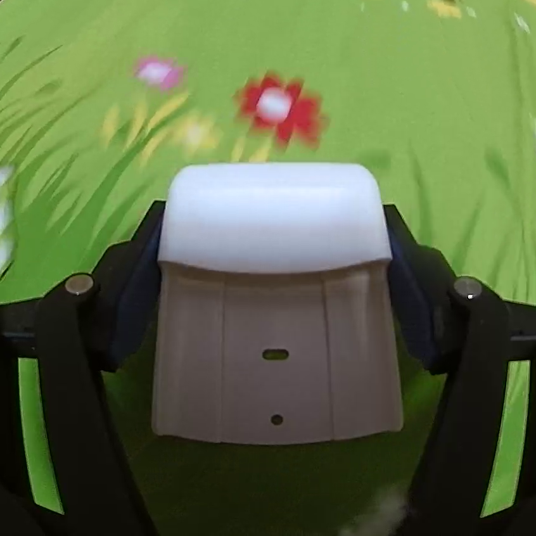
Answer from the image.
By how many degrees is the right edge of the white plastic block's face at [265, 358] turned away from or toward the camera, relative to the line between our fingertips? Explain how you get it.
Normal (right, down, forward): [0.08, -0.27, -0.96]
Line between the fingertips: [1.00, 0.01, -0.01]
Result: Away by 5°.

